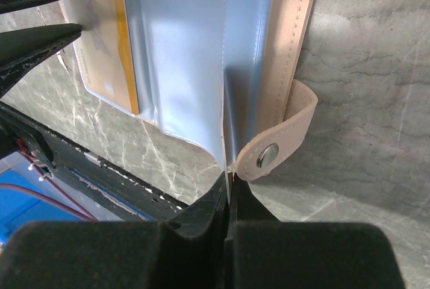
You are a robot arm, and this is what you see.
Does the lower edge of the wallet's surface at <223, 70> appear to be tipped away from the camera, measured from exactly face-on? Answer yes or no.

Yes

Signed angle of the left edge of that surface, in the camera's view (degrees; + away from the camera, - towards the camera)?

37

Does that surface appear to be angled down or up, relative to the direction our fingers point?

Up

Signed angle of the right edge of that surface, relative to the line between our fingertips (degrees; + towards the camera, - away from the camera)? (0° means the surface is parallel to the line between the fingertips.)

31

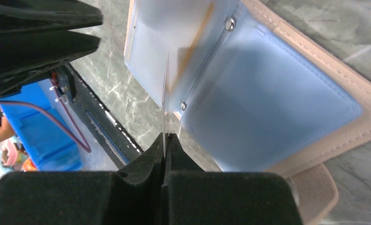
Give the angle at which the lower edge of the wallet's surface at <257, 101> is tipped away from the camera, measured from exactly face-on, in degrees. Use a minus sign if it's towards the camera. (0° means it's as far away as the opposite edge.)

21

